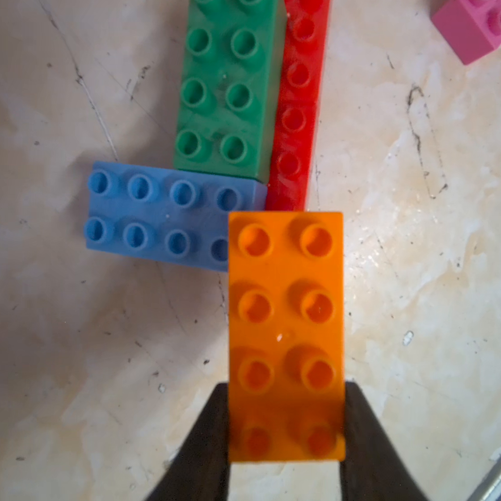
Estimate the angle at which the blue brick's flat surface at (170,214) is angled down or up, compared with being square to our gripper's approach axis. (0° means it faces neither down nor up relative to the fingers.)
22 degrees up

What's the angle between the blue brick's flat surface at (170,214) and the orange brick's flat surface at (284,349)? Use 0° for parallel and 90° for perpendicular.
10 degrees

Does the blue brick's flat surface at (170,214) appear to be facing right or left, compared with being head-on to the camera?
Left

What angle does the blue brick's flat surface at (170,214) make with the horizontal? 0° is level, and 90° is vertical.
21 degrees

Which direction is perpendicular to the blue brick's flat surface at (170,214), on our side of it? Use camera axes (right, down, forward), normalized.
(-0.26, 0.14, -0.96)

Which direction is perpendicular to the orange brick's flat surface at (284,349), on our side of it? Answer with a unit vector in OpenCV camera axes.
(-0.13, 0.02, -0.99)

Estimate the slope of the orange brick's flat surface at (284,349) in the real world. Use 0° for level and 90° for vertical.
15 degrees

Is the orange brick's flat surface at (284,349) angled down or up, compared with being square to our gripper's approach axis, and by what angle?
29 degrees up

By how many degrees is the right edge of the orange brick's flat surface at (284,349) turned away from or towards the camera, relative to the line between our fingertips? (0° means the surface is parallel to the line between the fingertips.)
1 degree towards

